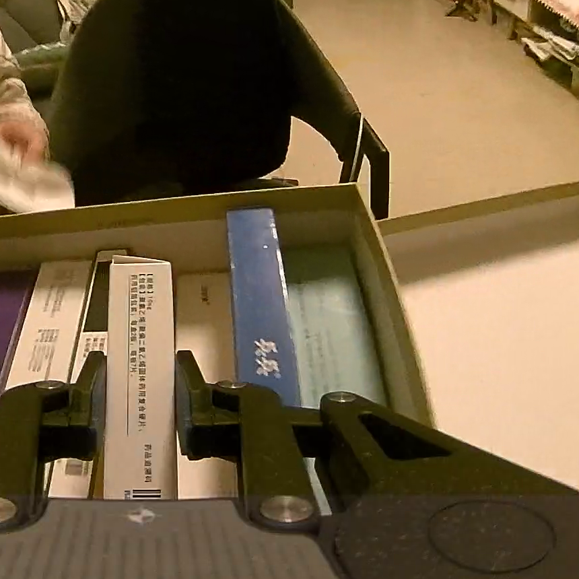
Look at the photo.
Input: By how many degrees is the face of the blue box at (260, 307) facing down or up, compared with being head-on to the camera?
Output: 39° up
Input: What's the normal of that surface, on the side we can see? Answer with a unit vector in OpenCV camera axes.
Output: x=-0.06, y=-0.65, z=-0.76
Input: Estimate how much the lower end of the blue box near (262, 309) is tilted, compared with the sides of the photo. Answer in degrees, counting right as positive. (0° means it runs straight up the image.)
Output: 6
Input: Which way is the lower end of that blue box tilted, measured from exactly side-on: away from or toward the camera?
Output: toward the camera
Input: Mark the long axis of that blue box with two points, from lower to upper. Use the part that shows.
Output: (272, 410) and (249, 207)
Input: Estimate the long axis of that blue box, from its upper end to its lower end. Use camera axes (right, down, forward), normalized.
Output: x=0.13, y=0.75, z=-0.65
